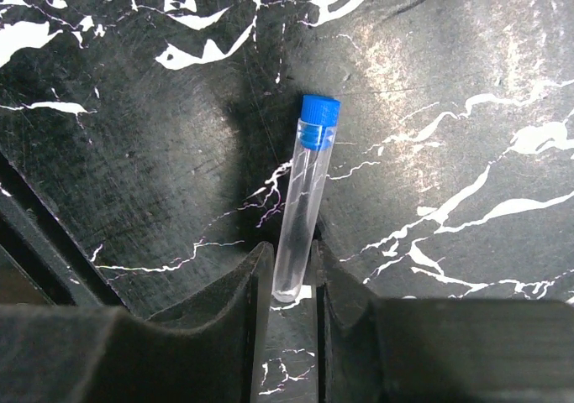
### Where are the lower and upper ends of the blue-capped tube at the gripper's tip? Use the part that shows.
column 284, row 302 and column 323, row 96

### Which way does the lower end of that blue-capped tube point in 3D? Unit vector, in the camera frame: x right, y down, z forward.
(-0.15, 0.90, 0.41)

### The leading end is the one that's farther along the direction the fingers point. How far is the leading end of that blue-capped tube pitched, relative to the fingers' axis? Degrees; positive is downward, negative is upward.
-64

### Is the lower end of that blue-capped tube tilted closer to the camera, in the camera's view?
no

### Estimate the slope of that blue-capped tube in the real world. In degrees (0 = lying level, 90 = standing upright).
1 deg

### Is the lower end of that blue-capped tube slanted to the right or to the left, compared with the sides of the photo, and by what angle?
11 deg left

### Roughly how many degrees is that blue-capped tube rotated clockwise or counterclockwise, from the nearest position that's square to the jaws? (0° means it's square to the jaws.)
11 deg CW

